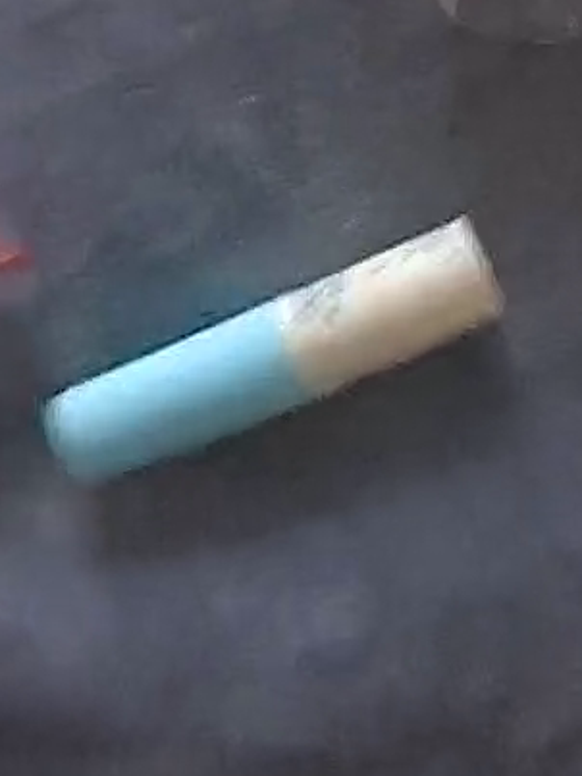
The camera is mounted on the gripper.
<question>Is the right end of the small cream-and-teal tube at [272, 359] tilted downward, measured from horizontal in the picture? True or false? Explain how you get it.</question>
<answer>Ends: right [486, 257]; left [54, 452]
Result: False</answer>
